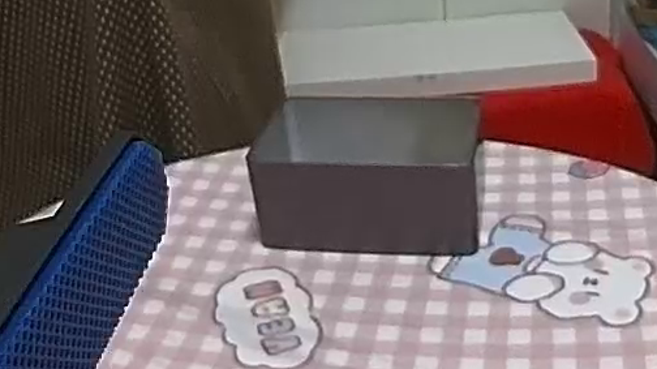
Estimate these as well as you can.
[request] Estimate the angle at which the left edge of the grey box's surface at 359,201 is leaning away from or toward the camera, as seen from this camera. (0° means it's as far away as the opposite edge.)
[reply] 12 degrees away
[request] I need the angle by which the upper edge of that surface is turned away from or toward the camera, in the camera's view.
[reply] 33 degrees toward
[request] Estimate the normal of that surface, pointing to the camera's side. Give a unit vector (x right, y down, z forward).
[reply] (-0.22, 0.52, -0.83)
